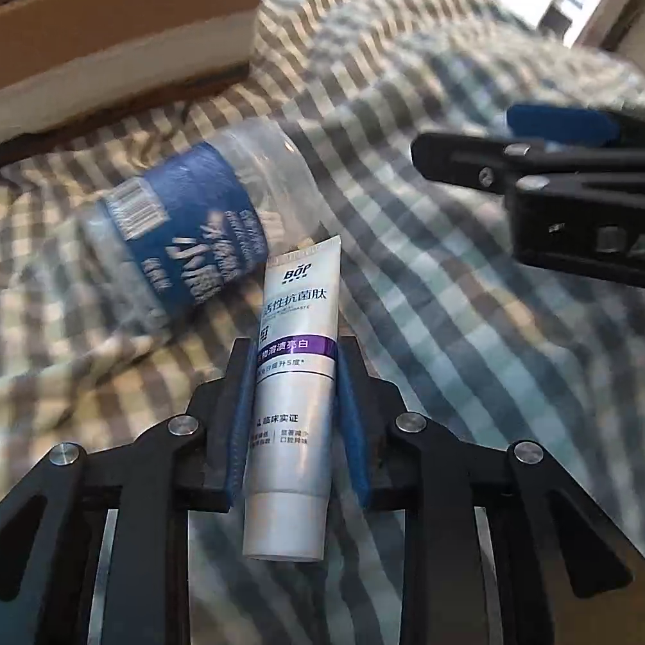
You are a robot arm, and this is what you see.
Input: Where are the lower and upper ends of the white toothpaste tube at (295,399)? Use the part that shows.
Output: (284,561) and (304,234)
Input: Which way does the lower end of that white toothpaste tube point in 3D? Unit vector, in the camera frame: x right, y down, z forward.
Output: (-0.01, 0.79, -0.62)
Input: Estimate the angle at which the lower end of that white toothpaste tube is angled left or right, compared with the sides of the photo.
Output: 4° left
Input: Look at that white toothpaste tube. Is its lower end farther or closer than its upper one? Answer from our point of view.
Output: closer
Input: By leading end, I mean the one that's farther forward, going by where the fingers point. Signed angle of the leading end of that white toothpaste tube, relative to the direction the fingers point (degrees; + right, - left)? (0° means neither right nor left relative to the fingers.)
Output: 4
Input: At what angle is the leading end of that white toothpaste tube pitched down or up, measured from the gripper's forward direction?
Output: 26° up
